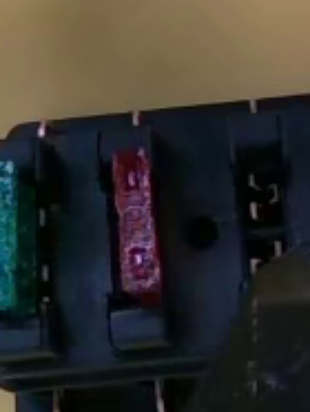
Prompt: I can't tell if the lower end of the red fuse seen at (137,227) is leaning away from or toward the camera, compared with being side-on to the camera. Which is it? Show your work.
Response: Ends: lower (142,305); upper (131,149)
Axis, upper to lower (right, down, forward): (0.08, 0.96, -0.26)
Result: toward

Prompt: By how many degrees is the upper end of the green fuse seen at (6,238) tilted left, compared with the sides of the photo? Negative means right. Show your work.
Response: Ends: upper (7,162); lower (6,314)
Result: 0

